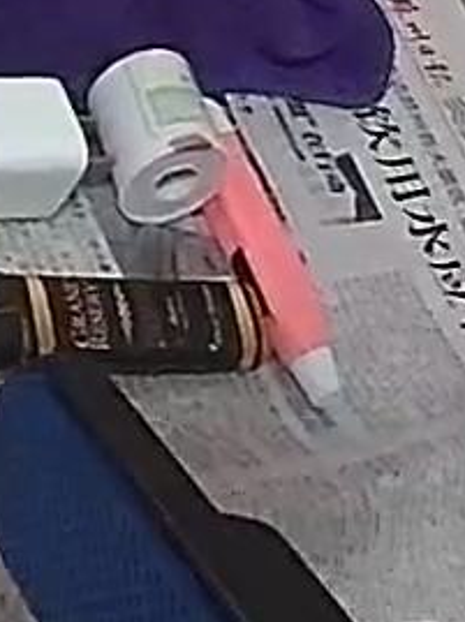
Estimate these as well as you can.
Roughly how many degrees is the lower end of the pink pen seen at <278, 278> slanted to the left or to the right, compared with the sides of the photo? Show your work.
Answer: Ends: lower <335, 413>; upper <216, 145>
Result: right by 24°
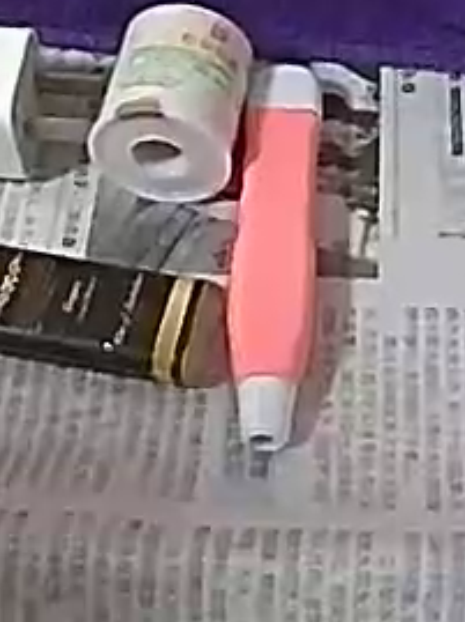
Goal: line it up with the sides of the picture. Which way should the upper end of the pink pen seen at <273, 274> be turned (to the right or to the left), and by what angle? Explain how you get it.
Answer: Ends: upper <284, 94>; lower <261, 454>
Result: turn it left by 4°
